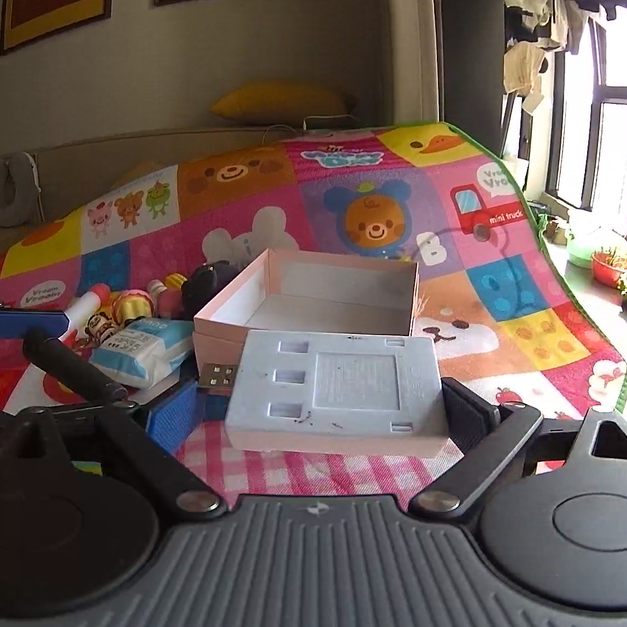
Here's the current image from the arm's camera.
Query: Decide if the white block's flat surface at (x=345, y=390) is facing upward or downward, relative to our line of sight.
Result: up
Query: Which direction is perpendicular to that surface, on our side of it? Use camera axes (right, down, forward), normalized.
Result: x=-0.01, y=-0.78, z=-0.63
